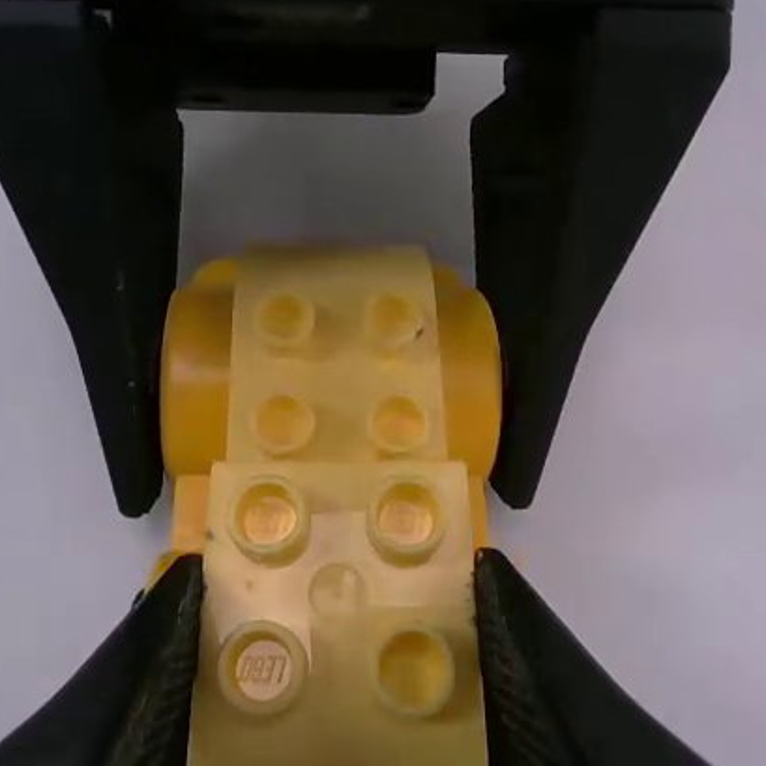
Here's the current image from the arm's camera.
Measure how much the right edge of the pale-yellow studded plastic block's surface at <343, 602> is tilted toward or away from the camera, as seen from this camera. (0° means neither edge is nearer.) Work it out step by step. Normal (right, down, forward): [0.06, -0.41, -0.91]
Result: 0 deg.
